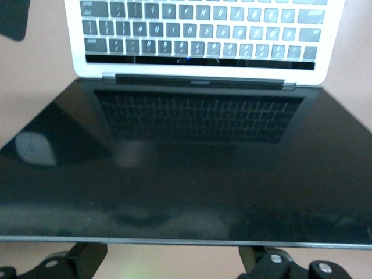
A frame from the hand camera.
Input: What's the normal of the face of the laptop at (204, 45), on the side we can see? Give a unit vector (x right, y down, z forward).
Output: x=-0.01, y=0.35, z=-0.94
